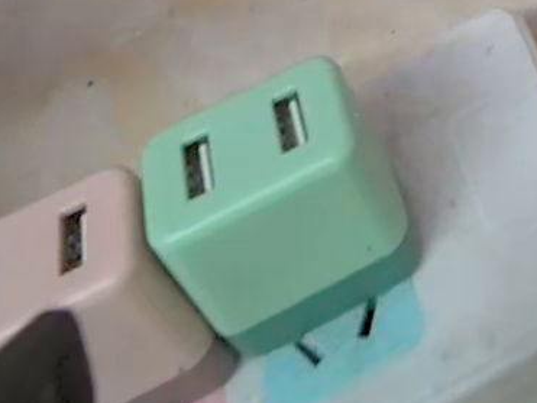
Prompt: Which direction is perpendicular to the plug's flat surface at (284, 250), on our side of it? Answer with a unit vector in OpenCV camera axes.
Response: (0.18, 0.78, -0.60)

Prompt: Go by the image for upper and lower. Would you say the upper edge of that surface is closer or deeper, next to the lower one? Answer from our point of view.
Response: Closer.

